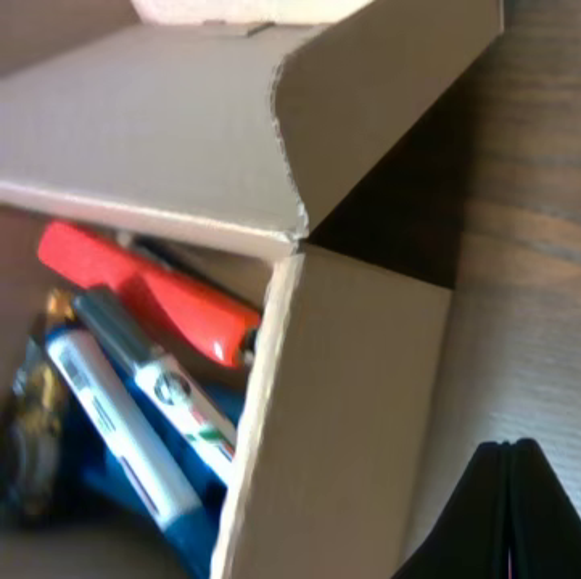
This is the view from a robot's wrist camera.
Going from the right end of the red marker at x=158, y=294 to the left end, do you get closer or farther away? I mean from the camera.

Farther away

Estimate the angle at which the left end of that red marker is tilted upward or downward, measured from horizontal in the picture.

27 deg up

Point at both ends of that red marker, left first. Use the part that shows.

x=40, y=235 and x=255, y=343

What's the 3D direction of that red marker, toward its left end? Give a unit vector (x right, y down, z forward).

[-0.79, -0.41, 0.46]

